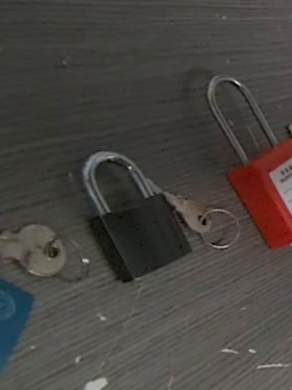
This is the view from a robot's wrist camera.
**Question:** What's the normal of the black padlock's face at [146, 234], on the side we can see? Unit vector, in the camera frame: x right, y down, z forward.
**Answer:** (0.62, -0.25, -0.74)

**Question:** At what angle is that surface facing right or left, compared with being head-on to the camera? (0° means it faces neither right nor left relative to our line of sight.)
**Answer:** 40° right.

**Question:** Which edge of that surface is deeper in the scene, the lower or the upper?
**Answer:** The upper edge.

